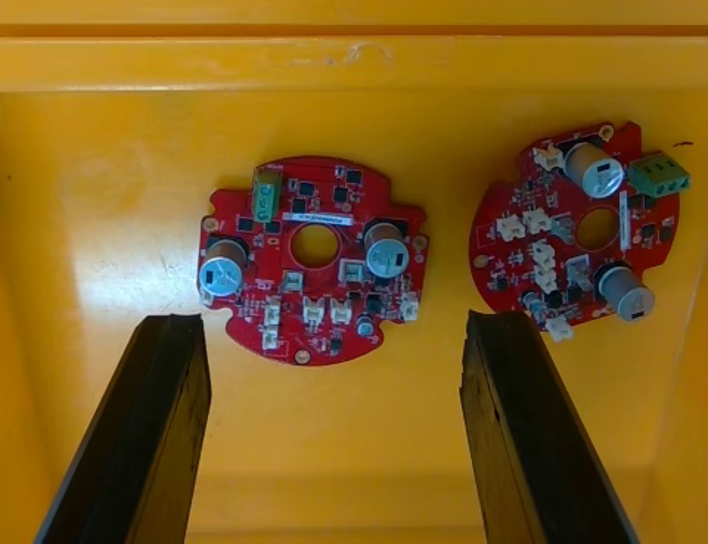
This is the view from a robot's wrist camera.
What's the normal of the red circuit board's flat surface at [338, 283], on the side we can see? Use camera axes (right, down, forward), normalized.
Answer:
(0.05, 0.48, -0.88)
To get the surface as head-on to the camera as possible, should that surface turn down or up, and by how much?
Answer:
Turn it up by 30 deg
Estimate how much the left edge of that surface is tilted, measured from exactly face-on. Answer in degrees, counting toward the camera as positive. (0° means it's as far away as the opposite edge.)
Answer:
2
